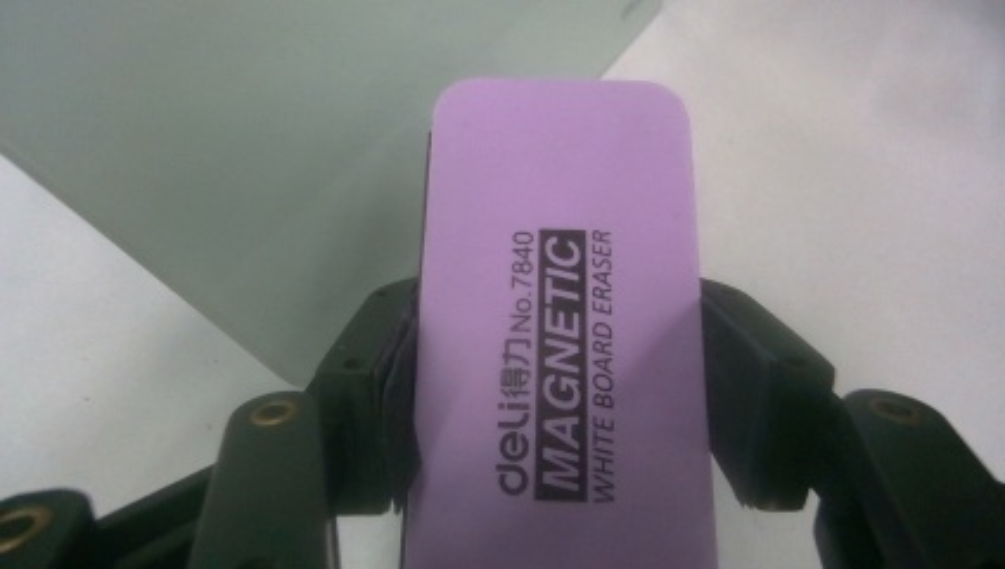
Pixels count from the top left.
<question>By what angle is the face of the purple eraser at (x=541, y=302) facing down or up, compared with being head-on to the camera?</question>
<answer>9 degrees up</answer>
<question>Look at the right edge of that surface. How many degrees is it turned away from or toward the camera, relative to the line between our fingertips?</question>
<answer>1 degree away</answer>
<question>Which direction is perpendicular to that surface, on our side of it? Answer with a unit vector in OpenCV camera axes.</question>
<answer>x=0.01, y=-0.19, z=-0.98</answer>
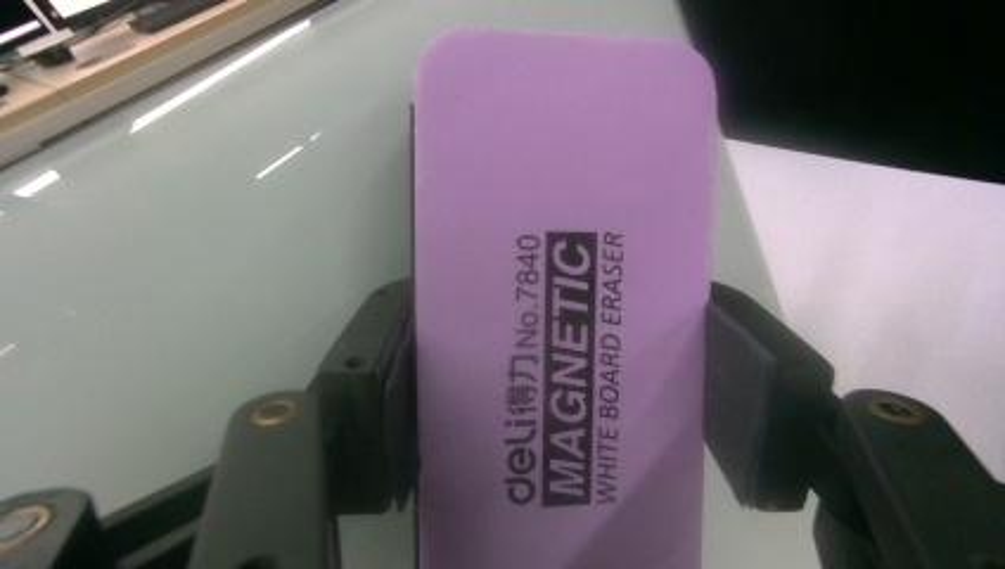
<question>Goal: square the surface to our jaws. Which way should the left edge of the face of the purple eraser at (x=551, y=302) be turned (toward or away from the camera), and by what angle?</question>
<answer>turn it 5 degrees away from the camera</answer>
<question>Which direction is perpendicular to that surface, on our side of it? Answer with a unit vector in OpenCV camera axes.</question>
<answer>x=0.09, y=0.06, z=-0.99</answer>
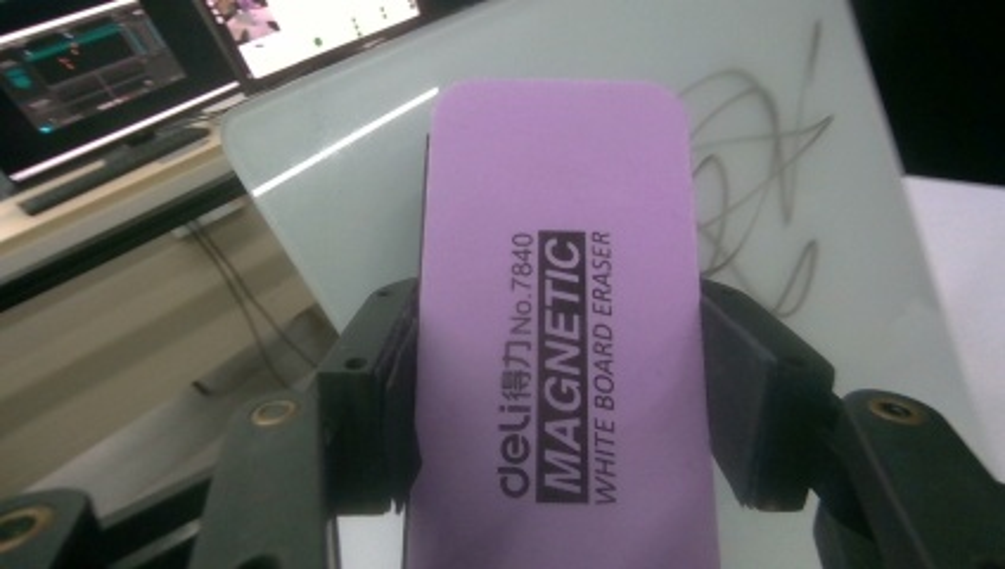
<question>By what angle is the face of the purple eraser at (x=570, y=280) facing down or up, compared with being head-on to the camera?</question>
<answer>3 degrees up</answer>
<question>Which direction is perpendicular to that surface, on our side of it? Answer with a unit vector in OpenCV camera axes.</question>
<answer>x=0.02, y=-0.05, z=-1.00</answer>
